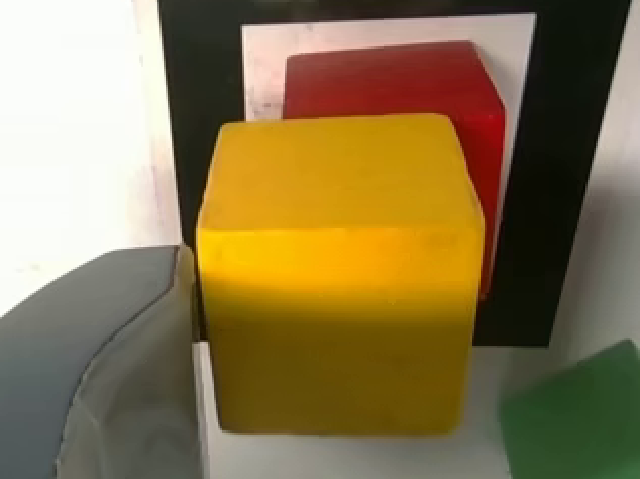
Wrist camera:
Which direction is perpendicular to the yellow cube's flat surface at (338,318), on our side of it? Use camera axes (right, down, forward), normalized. (-0.01, 0.37, -0.93)
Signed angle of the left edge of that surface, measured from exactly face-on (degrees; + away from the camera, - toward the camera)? 0
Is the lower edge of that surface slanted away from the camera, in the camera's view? yes
